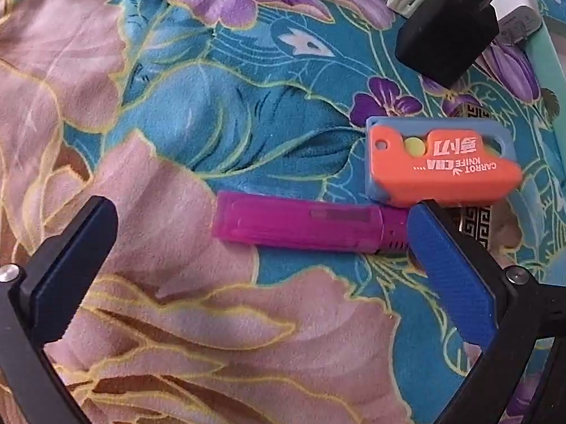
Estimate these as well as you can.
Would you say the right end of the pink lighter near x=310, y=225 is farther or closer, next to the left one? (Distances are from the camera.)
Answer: farther
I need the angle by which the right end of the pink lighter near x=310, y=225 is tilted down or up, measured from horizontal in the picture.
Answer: 4 degrees down
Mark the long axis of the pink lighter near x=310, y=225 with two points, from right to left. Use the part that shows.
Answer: x=407, y=230 and x=214, y=215
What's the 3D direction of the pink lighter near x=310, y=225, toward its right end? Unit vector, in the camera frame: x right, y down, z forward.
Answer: [0.99, 0.11, 0.09]
